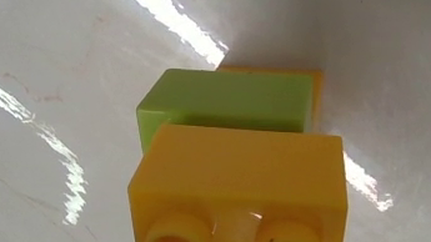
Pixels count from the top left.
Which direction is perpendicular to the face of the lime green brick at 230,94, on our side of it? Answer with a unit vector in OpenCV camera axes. x=-0.04, y=-0.85, z=-0.53
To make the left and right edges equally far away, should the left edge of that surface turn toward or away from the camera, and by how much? turn it toward the camera by 2 deg
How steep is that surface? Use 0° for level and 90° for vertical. 88 deg
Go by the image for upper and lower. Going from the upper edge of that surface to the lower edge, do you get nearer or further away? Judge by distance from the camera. nearer
